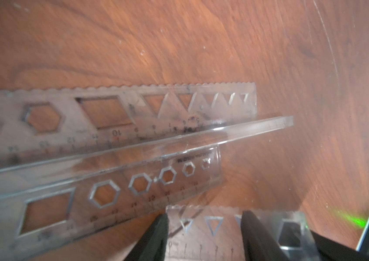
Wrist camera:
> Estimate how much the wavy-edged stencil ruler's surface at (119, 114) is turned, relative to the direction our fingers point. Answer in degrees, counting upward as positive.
24
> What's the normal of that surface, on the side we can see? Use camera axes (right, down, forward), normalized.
[0.31, 0.02, -0.95]
